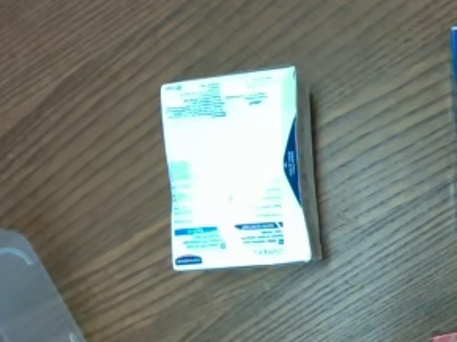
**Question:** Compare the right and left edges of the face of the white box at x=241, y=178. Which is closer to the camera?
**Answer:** The right edge

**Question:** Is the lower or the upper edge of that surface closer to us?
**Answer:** The lower edge

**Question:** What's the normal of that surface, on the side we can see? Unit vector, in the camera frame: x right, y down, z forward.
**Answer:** (-0.33, -0.17, -0.93)

